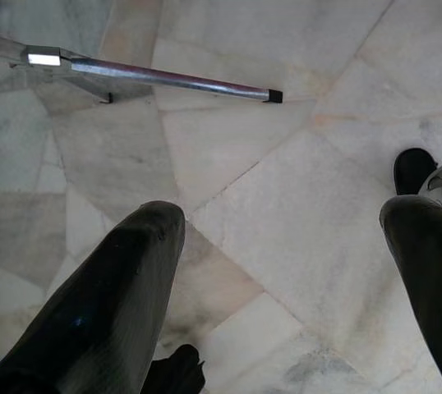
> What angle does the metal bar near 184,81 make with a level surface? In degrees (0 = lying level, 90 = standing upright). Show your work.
Ends: left 70,64; right 282,97
Axis, right to left (right, down, forward): [-0.85, 0.07, -0.52]
Up: [-0.40, 0.13, -0.91]
Result: 55 degrees.
